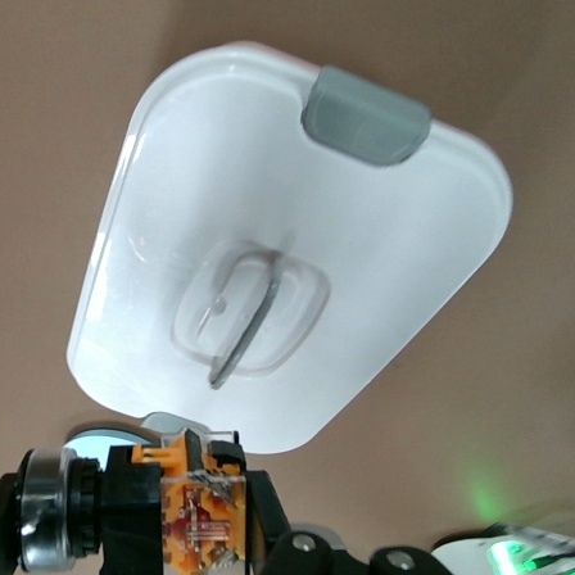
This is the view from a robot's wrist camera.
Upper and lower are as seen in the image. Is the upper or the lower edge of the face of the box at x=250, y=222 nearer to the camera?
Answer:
Upper
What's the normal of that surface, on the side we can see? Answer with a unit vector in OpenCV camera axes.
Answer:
(0.03, 0.63, -0.78)
